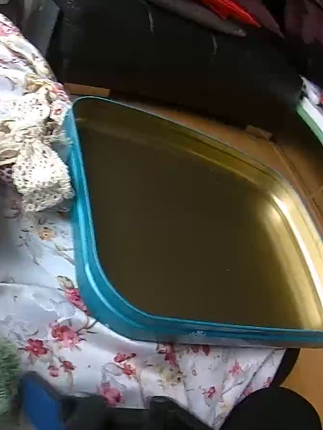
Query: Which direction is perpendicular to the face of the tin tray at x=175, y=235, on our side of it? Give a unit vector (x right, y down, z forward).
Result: (0.51, -0.59, -0.62)
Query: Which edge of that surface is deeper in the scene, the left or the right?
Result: right
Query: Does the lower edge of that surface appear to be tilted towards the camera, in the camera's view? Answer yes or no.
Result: yes
